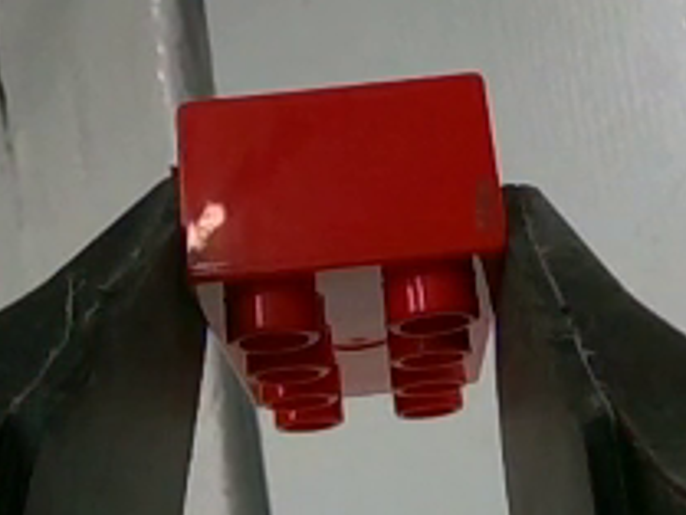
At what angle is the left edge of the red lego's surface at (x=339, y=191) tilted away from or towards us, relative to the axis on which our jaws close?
0°.

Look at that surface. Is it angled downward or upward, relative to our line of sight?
Up.

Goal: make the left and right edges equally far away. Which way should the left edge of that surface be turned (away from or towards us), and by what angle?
Turn it towards us by 4°.

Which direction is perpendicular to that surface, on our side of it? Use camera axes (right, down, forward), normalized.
x=-0.06, y=-0.26, z=-0.96

